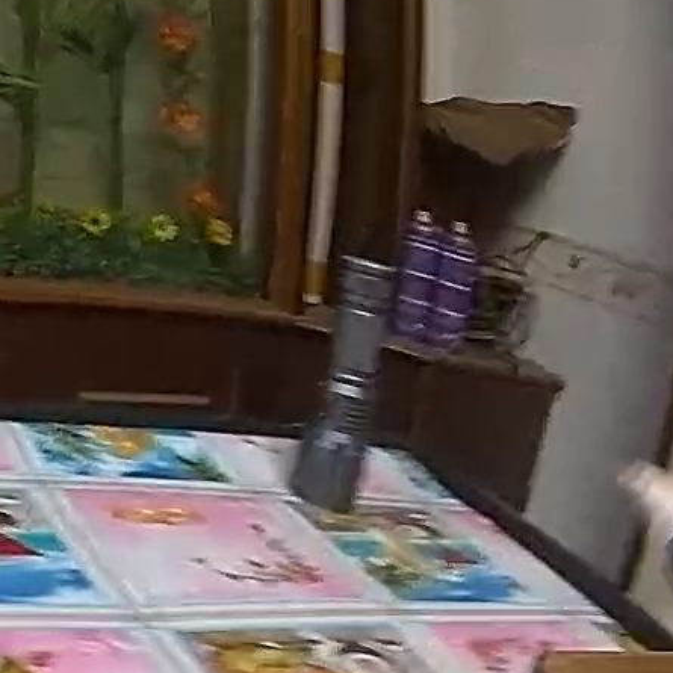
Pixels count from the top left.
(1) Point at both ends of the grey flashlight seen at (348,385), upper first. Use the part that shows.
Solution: (373,259) and (317,509)
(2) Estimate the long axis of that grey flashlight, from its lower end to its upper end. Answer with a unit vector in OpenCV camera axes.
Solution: [0.25, -0.97, -0.04]
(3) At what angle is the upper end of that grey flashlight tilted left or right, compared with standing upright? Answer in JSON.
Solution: {"direction": "right", "degrees": 1}
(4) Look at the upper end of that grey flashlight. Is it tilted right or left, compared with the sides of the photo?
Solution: Right.
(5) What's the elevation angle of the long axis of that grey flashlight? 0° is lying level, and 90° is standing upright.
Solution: 84°.
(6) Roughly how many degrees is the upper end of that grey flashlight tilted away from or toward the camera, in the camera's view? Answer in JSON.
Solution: {"direction": "toward", "degrees": 5}
